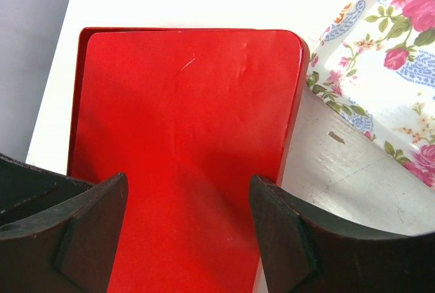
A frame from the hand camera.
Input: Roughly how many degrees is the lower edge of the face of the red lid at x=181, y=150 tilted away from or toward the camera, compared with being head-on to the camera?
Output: 5 deg away.
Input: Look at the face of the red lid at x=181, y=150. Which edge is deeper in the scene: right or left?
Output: Left.
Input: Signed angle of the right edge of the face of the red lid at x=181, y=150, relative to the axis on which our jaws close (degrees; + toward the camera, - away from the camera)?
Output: 36
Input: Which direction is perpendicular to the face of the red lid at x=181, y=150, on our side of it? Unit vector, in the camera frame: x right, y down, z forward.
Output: x=-0.50, y=0.06, z=-0.86
